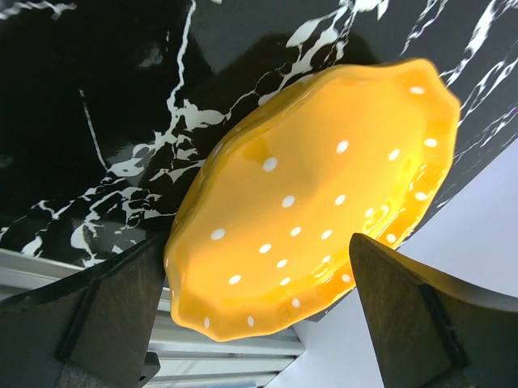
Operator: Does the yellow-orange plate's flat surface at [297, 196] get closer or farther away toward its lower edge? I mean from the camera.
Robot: Farther away
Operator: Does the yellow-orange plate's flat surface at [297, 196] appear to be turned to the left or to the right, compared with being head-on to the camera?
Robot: Right
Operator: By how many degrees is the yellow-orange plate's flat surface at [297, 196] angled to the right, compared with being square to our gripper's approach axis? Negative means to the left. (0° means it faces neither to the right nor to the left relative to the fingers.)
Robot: 30
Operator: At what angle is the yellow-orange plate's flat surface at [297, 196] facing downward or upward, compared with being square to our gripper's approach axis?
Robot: 7° up
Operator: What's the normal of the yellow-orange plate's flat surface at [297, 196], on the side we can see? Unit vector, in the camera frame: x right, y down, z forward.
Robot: (0.49, 0.58, -0.65)
